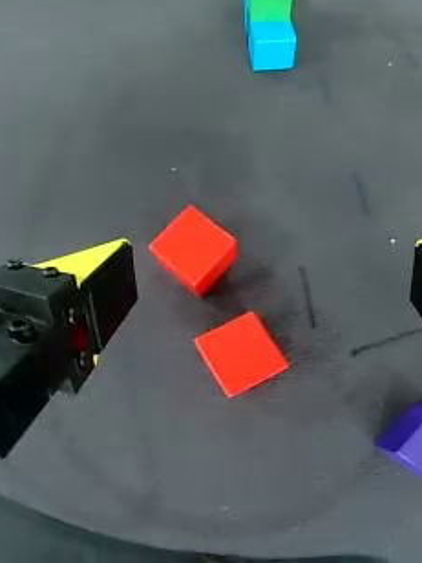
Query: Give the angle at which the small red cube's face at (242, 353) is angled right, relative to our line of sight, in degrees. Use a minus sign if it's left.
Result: 0
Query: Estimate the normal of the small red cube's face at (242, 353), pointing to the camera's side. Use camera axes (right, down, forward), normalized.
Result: [-0.07, -0.25, -0.97]
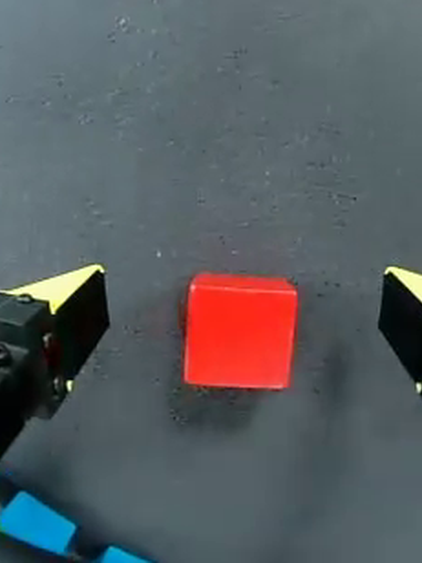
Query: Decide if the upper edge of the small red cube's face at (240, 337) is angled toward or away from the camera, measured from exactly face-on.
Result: Toward
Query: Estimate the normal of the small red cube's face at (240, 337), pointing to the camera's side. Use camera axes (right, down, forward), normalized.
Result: [-0.03, 0.11, -0.99]
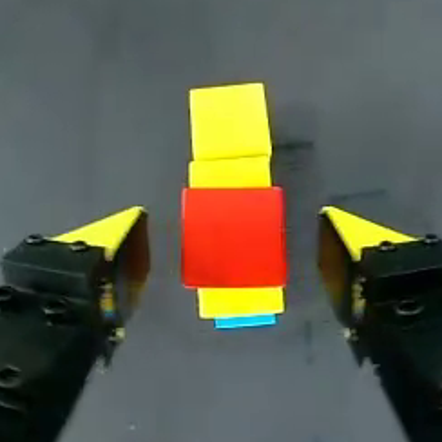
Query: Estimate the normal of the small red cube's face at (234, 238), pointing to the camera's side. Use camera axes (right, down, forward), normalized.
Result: [-0.08, -0.02, -1.00]
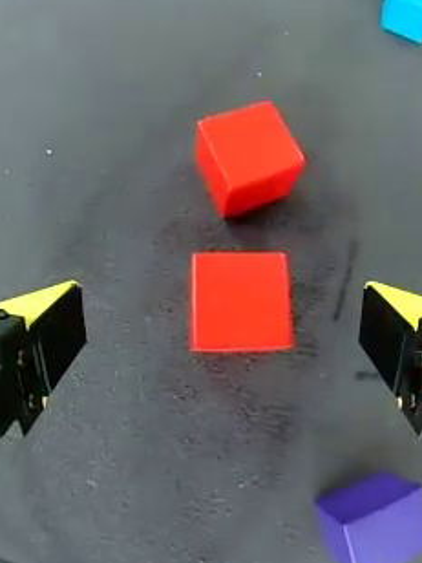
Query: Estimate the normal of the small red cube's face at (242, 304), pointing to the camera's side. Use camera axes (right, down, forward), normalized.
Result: [0.05, -0.20, -0.98]
